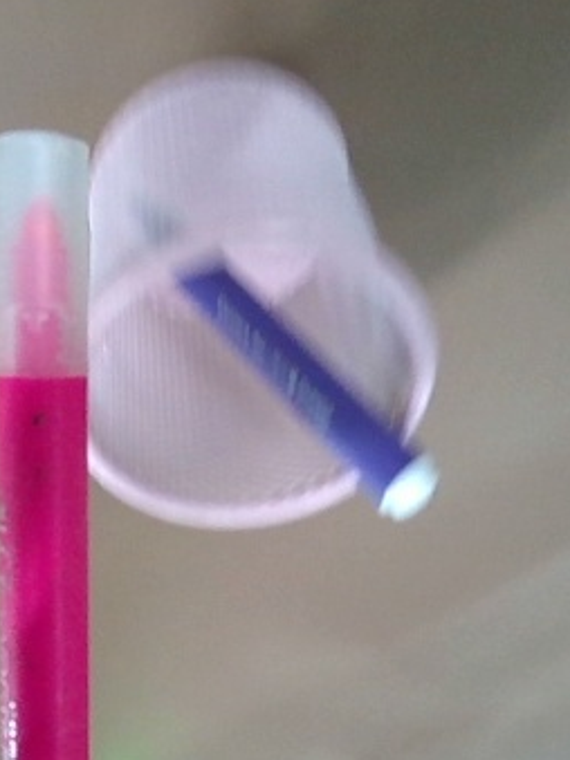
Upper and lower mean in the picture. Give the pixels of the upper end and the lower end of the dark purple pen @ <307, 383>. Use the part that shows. <190, 264> and <426, 504>
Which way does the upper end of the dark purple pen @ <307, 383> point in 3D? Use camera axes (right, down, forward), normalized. x=-0.70, y=-0.71, z=0.08
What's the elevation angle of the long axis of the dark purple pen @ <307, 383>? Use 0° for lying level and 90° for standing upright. 37°
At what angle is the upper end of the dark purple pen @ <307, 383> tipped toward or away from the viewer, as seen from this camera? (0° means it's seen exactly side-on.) 4° away from the viewer
